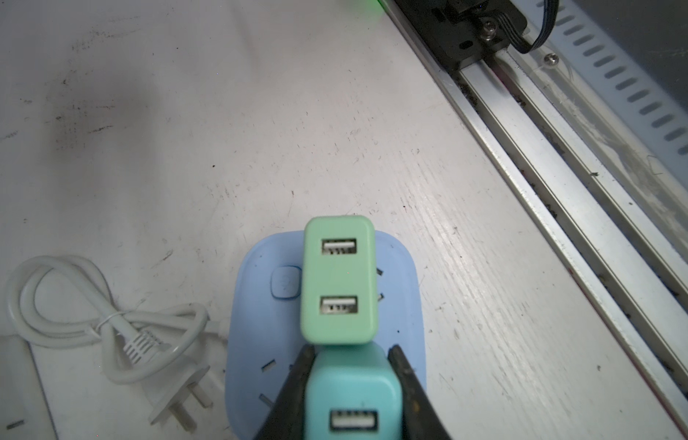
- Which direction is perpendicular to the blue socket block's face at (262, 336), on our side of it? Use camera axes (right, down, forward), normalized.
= x=-0.11, y=-0.25, z=-0.96
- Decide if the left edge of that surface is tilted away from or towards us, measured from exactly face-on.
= Away from us
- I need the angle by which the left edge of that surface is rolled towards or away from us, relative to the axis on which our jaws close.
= Away from us by 6 degrees
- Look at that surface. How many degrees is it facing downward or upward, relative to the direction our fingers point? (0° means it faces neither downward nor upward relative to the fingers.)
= Upward by 43 degrees
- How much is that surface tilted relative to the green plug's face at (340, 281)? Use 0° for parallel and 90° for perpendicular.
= 2 degrees
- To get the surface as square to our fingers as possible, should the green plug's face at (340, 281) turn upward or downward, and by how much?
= Turn it downward by 43 degrees
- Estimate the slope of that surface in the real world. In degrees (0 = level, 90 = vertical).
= 1 degree
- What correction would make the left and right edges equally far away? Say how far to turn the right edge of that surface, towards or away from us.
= Turn it away from us by 5 degrees
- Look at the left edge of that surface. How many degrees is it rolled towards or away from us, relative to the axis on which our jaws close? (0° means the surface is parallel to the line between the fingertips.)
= Away from us by 3 degrees
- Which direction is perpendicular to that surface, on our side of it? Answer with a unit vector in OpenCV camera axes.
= x=-0.08, y=-0.26, z=-0.96
